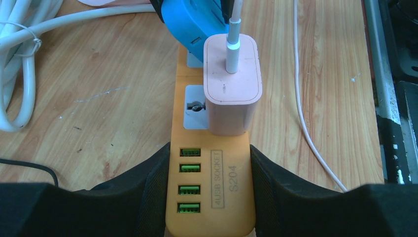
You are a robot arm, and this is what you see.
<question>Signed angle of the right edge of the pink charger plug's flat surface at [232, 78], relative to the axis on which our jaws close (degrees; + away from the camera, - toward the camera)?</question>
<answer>-2</answer>
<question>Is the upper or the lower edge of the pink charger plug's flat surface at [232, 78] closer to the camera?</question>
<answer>the lower edge</answer>
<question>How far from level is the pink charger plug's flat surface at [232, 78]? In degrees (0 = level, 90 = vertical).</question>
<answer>8°</answer>
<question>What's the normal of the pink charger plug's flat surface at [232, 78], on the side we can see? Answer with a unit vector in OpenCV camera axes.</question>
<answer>(-0.05, -0.38, -0.93)</answer>
